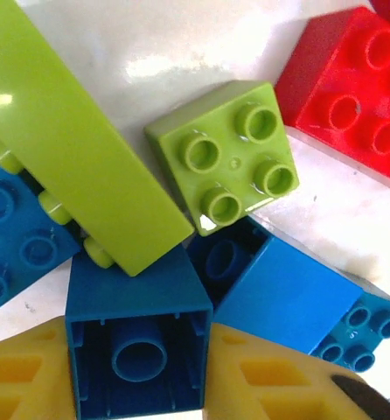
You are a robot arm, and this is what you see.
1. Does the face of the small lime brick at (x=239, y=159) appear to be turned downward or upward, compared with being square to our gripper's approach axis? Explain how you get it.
Normal (right, down, forward): (0.32, 0.29, -0.90)
Fingers: (-0.14, -0.43, 0.89)
Result: up
